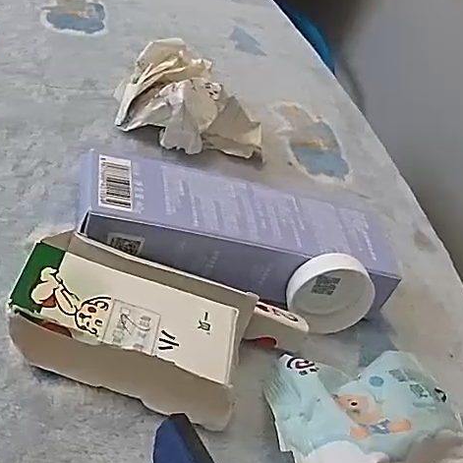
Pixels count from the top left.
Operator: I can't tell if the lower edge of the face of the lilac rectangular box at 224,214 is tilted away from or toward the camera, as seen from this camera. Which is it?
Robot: toward
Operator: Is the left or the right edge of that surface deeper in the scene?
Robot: right
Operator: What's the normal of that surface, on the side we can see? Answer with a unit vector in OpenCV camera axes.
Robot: (0.36, -0.71, -0.60)
